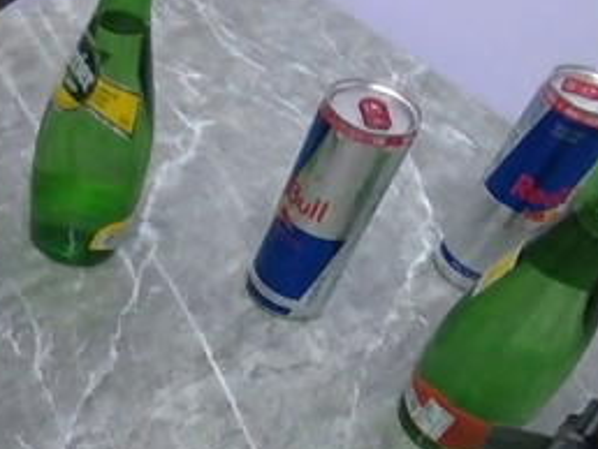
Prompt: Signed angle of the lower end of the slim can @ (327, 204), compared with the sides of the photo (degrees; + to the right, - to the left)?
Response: -25

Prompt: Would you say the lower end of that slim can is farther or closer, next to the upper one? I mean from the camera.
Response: farther

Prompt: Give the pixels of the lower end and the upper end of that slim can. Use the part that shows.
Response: (276, 314) and (383, 83)

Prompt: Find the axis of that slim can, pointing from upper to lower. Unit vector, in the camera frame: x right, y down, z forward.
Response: (-0.32, 0.78, 0.54)

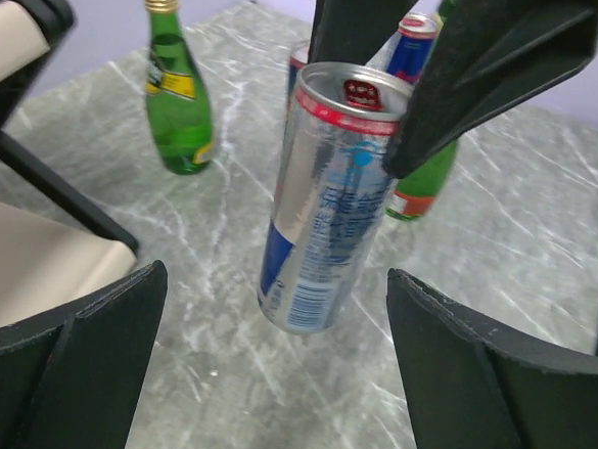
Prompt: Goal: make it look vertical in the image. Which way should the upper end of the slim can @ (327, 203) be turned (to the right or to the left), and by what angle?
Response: turn it 14° to the left

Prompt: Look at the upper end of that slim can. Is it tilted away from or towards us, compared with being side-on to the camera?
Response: towards us

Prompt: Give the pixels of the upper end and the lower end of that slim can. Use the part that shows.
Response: (361, 66) and (295, 333)

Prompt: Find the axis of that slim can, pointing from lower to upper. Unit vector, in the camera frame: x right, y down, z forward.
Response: (0.16, -0.79, -0.59)

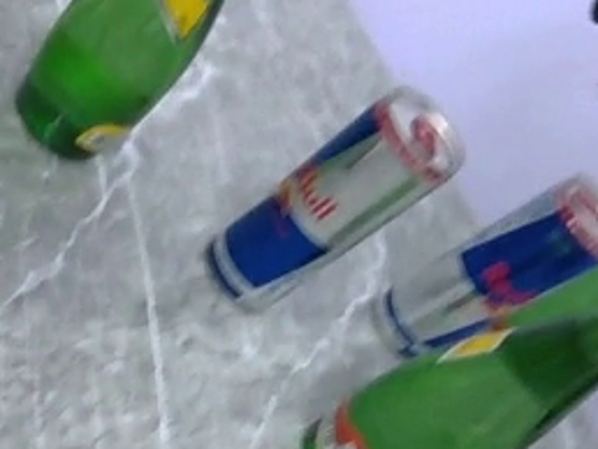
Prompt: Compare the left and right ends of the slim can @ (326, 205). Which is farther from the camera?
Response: the left end

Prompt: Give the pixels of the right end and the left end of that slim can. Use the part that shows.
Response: (443, 114) and (221, 287)

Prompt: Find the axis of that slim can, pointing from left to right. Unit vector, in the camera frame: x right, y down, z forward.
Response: (0.70, -0.56, -0.44)

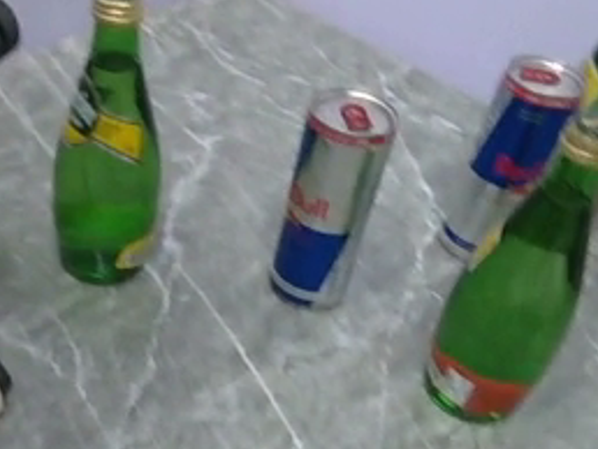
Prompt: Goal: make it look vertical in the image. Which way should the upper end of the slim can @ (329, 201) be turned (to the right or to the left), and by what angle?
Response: turn it 14° to the left

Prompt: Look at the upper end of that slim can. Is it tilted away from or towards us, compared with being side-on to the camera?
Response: towards us

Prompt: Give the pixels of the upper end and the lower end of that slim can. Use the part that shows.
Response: (357, 91) and (302, 305)

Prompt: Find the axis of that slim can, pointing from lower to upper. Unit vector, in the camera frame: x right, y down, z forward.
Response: (0.18, -0.81, -0.55)

